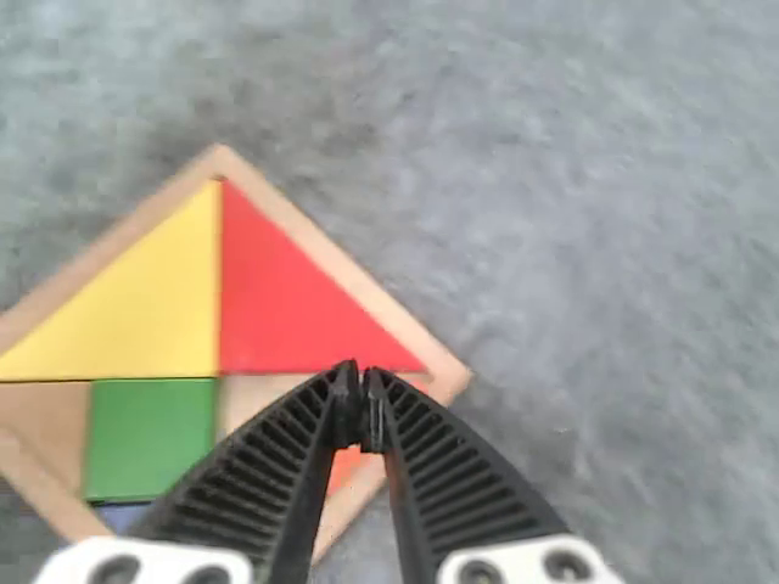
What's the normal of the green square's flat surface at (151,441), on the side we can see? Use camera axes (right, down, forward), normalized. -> x=0.14, y=-0.27, z=-0.95
